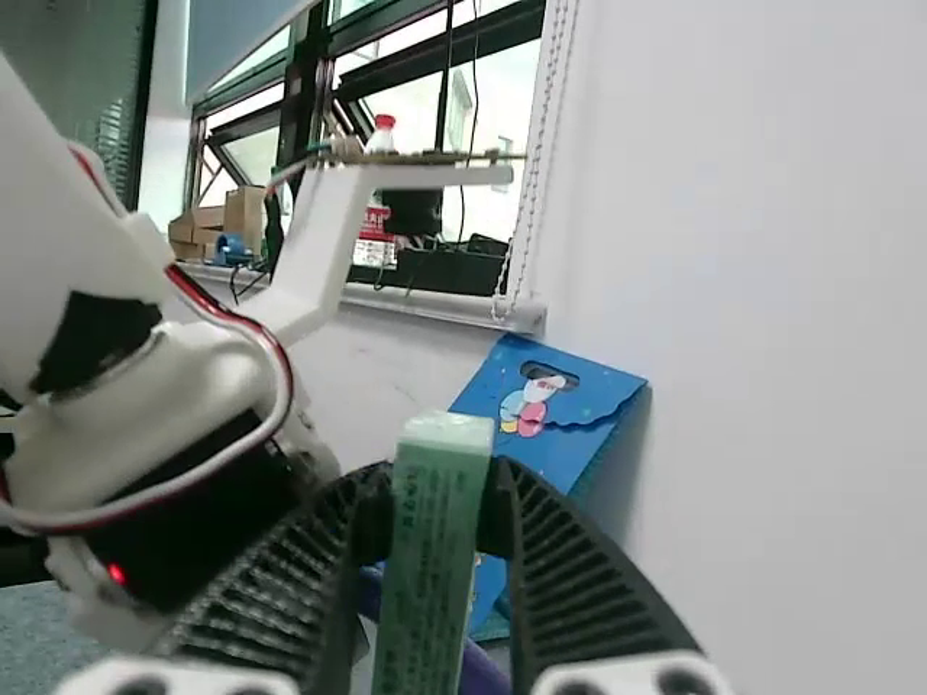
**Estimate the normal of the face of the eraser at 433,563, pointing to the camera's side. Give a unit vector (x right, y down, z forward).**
(-0.01, 0.18, -0.98)

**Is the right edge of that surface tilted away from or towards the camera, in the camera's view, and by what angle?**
3 deg towards the camera

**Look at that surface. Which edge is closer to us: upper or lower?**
the upper edge

